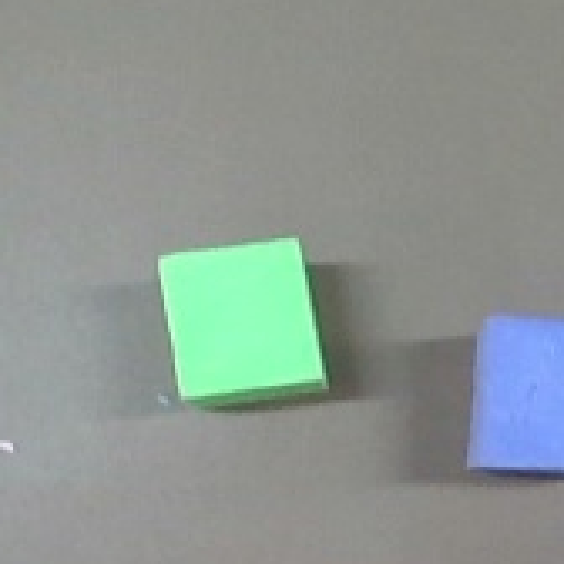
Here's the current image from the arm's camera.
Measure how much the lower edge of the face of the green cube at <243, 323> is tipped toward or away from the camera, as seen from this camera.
7 degrees toward the camera
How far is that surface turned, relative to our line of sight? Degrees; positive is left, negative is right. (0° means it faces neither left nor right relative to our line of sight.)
5
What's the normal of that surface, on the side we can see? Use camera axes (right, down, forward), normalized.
[-0.06, -0.15, -0.99]
